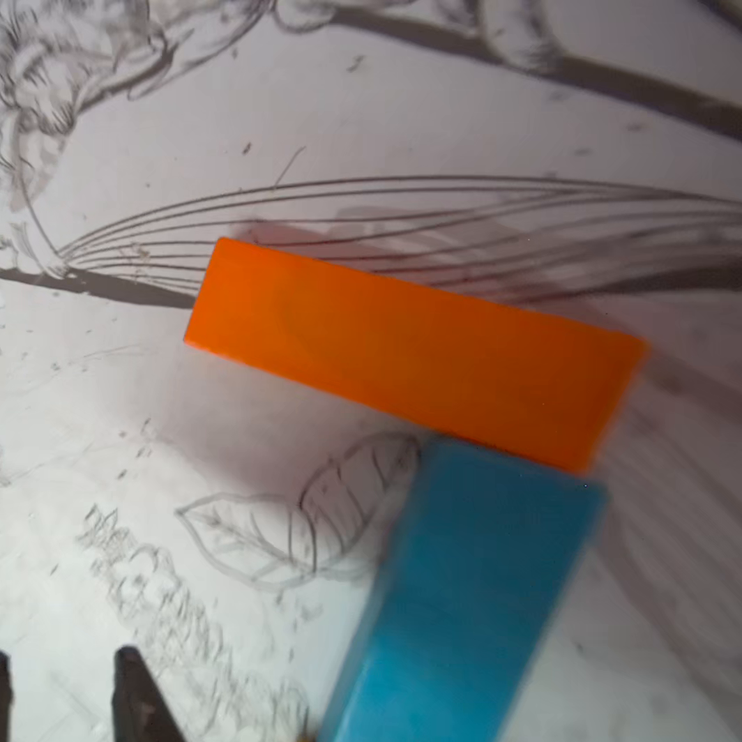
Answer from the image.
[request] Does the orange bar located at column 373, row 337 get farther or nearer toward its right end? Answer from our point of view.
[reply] Farther.
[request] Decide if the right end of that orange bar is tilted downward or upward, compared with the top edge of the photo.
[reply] Downward.
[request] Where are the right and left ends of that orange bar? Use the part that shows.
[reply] column 621, row 414 and column 202, row 284
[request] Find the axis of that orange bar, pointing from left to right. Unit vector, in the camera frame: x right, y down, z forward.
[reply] [0.92, 0.36, 0.17]
